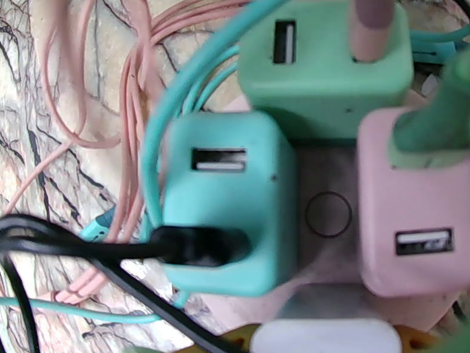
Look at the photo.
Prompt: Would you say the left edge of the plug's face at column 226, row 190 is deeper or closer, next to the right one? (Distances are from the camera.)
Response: Deeper.

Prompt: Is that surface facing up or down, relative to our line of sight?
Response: Up.

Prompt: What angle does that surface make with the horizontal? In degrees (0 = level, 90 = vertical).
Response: 4 degrees.

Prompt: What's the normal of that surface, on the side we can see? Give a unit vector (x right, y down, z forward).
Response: x=-0.21, y=-0.19, z=-0.96

